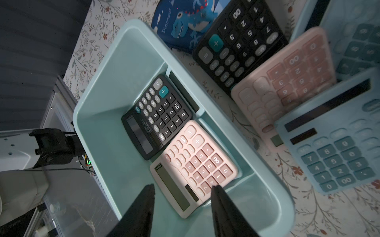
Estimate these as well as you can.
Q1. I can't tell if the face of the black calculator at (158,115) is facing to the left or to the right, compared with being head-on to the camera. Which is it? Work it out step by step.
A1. Normal (right, down, forward): (-0.36, 0.05, -0.93)
Result: To the left

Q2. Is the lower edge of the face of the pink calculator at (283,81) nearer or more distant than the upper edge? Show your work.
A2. Normal (right, down, forward): (0.03, 0.55, -0.83)
Result: More distant

